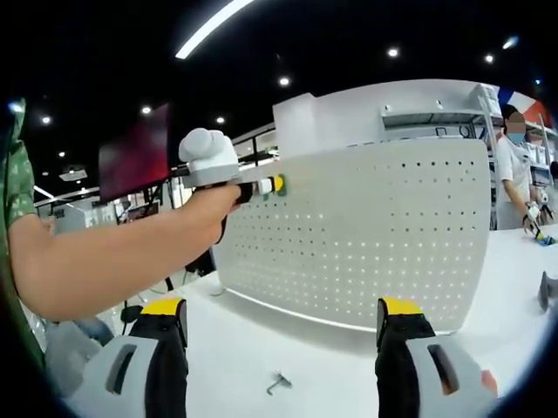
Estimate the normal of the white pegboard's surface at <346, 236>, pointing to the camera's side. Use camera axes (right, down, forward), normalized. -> (-0.58, 0.17, -0.79)
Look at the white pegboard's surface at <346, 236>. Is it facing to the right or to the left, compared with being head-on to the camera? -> left
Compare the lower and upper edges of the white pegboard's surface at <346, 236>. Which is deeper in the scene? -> lower
